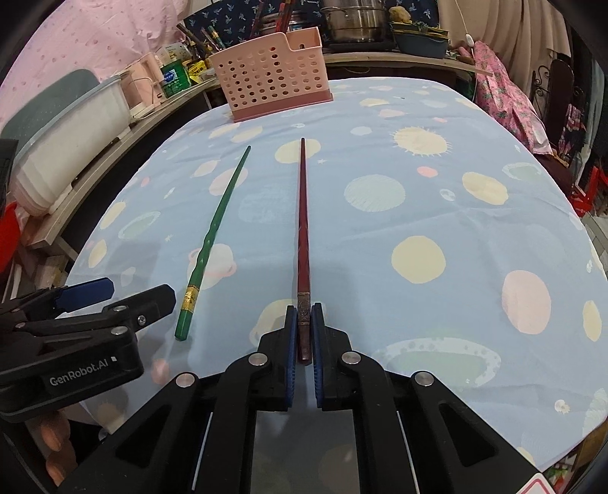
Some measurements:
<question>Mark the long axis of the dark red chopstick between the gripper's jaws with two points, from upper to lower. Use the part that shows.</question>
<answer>(302, 138) and (304, 365)</answer>
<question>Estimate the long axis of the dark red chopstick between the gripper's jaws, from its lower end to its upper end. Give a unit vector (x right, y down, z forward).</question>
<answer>[-0.01, -0.76, 0.66]</answer>
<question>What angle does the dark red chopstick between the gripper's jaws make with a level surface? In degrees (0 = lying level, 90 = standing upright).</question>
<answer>2°</answer>
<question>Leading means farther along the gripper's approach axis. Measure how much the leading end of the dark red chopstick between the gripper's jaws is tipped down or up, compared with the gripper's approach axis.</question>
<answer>Up by 36°</answer>
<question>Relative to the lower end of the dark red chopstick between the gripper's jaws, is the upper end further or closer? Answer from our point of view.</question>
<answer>Further</answer>
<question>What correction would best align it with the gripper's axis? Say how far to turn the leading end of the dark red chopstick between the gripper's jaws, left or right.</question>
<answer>Turn it right by 1°</answer>
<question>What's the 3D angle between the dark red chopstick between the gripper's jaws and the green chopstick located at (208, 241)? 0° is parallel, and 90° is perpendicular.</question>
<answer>4°</answer>
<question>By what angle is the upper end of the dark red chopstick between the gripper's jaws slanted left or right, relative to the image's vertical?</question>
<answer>Left by 1°</answer>
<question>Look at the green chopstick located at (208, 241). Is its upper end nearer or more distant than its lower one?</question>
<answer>More distant</answer>
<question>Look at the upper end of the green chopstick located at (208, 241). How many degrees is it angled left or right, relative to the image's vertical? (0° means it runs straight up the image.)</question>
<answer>Right by 20°</answer>
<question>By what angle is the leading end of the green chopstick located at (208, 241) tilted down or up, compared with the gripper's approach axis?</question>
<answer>Up by 39°</answer>
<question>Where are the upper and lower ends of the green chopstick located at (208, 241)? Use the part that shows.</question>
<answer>(250, 146) and (179, 340)</answer>
